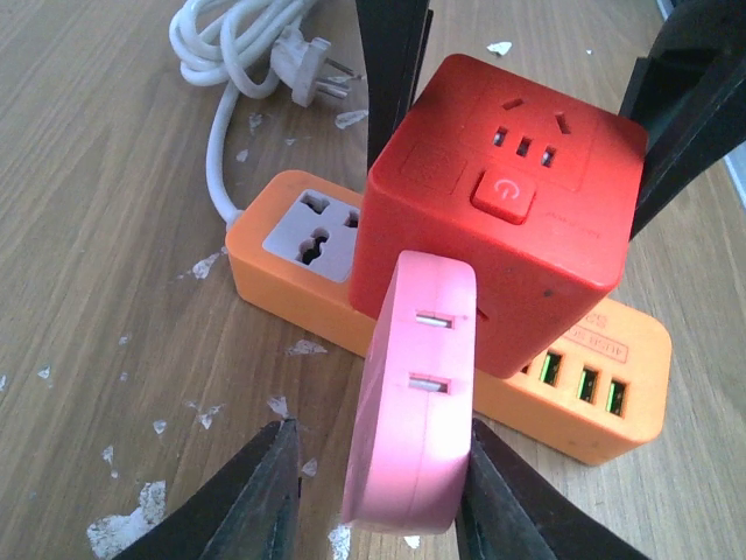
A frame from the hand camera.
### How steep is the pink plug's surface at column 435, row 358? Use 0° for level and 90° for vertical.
3 degrees

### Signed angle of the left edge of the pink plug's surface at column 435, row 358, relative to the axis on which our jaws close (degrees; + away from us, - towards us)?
-5

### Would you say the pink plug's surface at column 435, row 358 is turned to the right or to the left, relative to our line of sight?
right

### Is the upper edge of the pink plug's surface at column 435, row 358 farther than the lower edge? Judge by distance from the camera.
yep

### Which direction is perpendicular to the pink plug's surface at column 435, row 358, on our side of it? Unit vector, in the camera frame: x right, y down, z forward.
x=0.07, y=-0.48, z=-0.88

